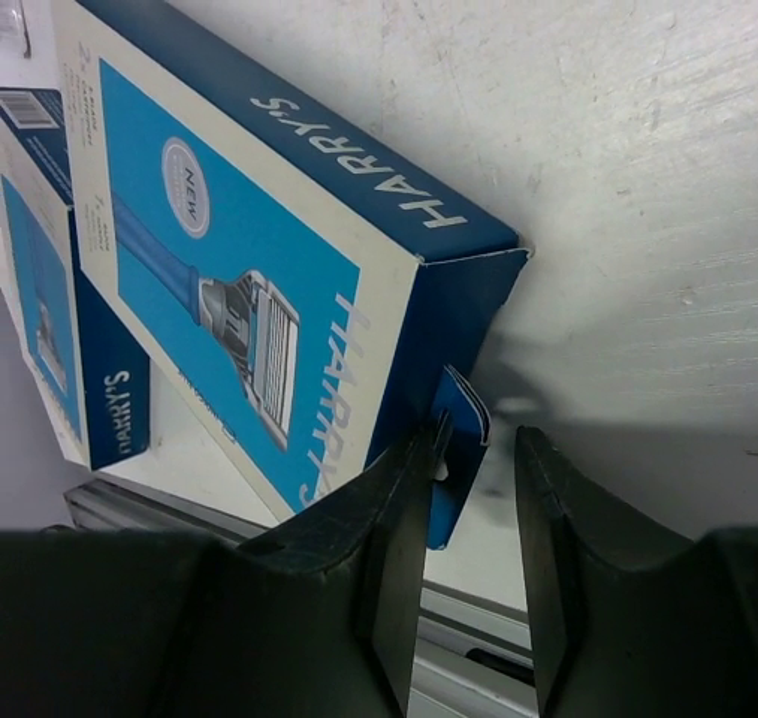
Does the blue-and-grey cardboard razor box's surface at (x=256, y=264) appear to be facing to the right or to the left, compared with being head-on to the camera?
to the left
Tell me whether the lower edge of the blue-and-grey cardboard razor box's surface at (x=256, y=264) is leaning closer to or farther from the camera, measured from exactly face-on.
farther from the camera
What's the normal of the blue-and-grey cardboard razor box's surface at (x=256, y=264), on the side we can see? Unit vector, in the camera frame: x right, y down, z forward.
[-0.77, 0.27, -0.58]
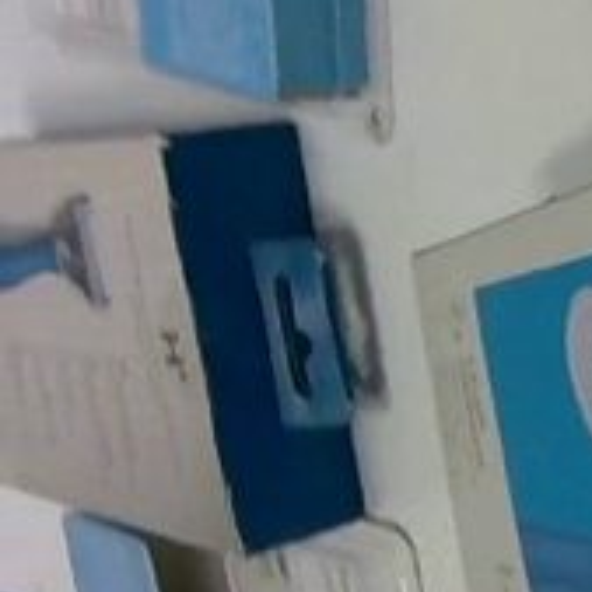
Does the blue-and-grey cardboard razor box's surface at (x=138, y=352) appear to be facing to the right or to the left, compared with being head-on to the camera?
to the left
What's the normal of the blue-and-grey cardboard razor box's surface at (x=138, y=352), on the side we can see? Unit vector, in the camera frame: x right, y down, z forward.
[-0.89, 0.21, -0.41]
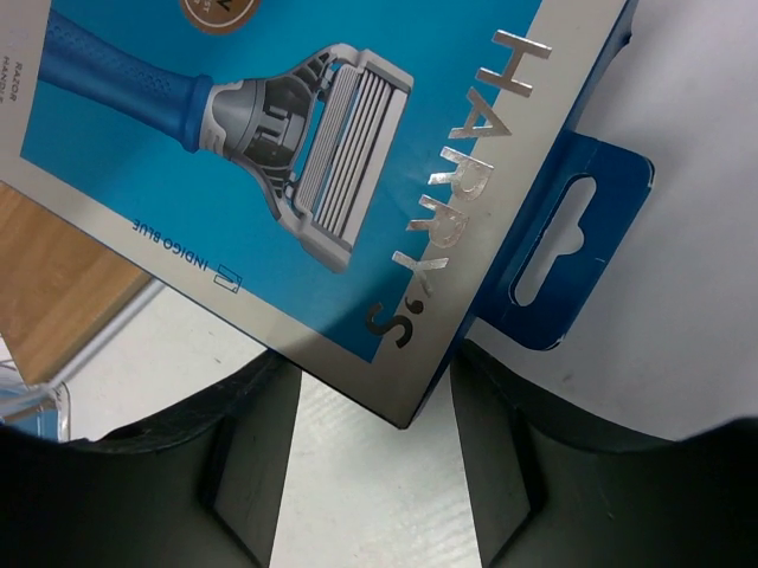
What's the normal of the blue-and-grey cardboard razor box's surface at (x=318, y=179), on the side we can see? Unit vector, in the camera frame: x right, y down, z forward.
[-0.23, 0.16, -0.96]
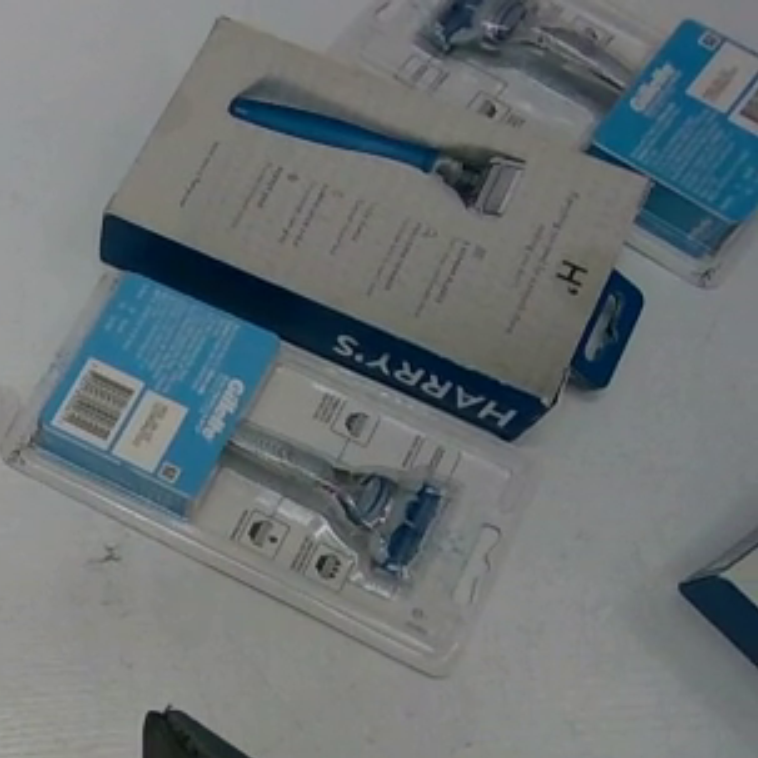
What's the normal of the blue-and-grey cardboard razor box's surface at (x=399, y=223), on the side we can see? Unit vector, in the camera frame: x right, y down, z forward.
[0.29, -0.45, -0.84]
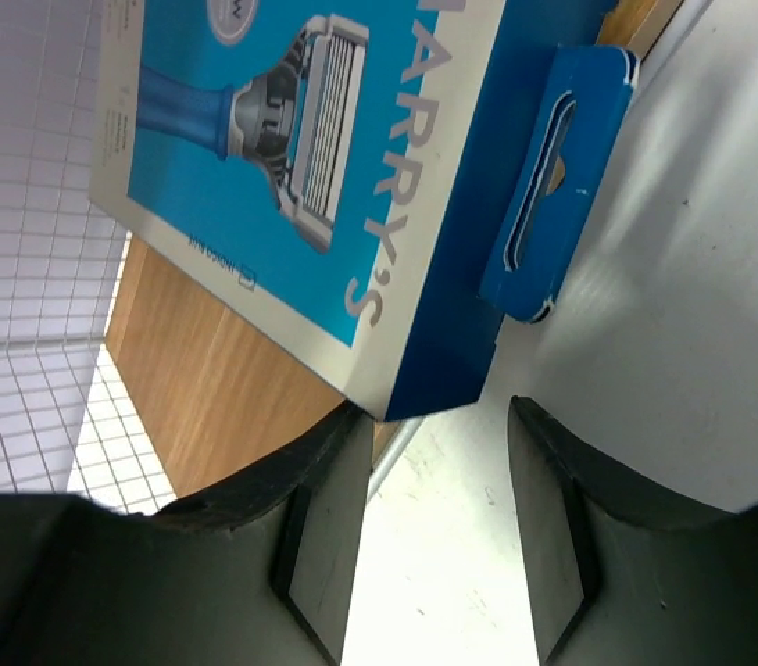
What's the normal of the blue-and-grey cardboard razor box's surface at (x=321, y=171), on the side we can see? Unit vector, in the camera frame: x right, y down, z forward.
[-0.73, 0.04, -0.69]
